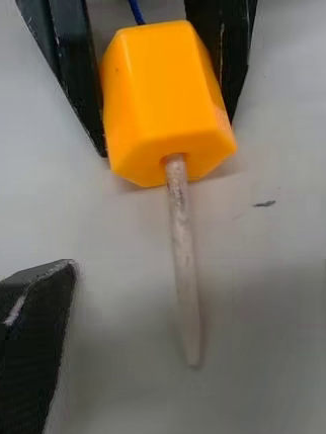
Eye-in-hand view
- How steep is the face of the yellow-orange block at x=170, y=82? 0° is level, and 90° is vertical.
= 4°.
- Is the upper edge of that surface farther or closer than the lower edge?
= Farther.
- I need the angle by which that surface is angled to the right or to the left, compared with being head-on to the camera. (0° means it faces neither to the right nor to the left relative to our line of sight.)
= Right by 4°.
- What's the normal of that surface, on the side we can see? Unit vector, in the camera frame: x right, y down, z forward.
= x=0.04, y=-0.30, z=-0.95
